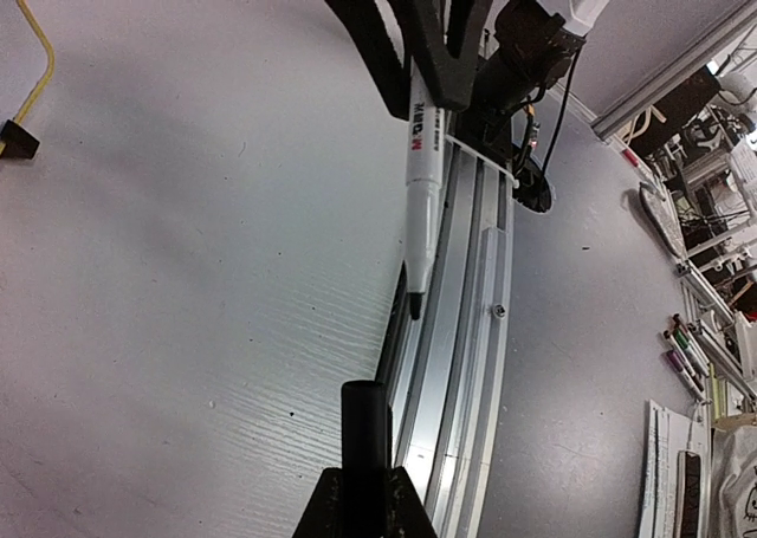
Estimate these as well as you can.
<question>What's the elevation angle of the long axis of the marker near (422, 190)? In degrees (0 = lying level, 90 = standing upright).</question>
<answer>19 degrees</answer>
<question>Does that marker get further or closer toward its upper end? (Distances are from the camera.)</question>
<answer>Further</answer>
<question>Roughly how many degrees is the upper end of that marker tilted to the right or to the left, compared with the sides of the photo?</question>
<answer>2 degrees right</answer>
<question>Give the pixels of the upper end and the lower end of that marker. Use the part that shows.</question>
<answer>(425, 62) and (416, 318)</answer>
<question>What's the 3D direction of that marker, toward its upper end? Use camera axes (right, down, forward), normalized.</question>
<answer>[0.06, -0.99, 0.12]</answer>
